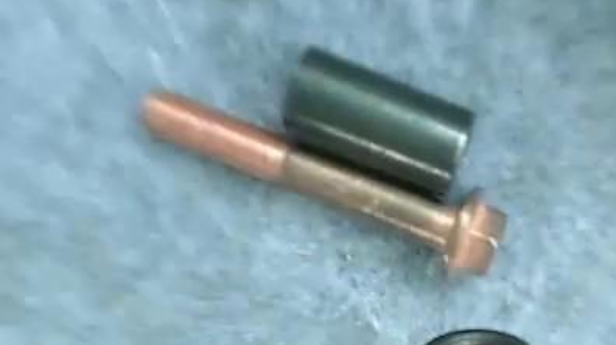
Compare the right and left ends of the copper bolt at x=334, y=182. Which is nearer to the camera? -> right
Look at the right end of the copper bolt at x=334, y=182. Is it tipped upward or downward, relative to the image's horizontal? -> down
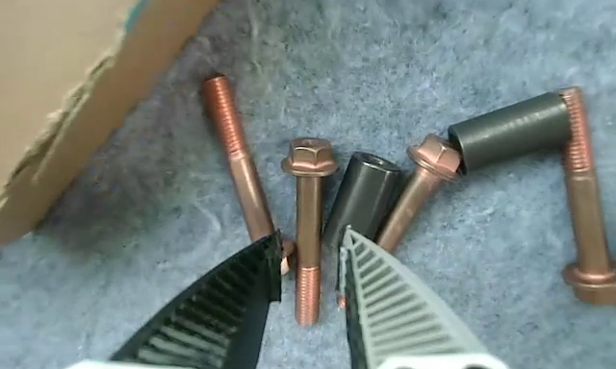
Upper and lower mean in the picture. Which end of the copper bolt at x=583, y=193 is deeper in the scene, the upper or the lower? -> lower
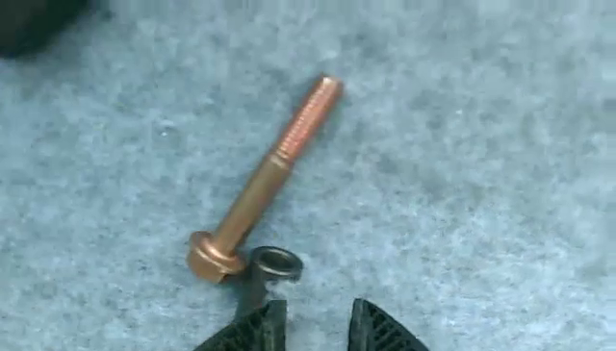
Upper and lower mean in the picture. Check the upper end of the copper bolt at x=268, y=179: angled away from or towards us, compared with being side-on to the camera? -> towards
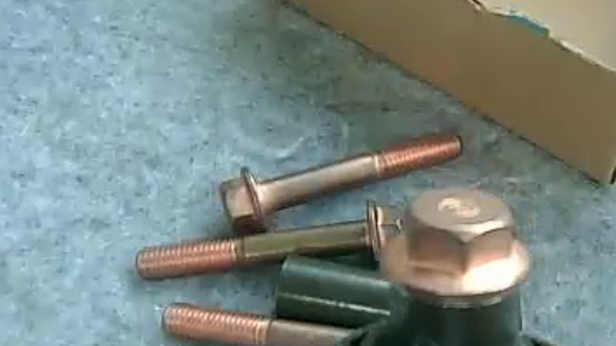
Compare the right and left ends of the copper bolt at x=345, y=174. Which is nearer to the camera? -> left
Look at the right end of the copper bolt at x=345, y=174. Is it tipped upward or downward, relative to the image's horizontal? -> up
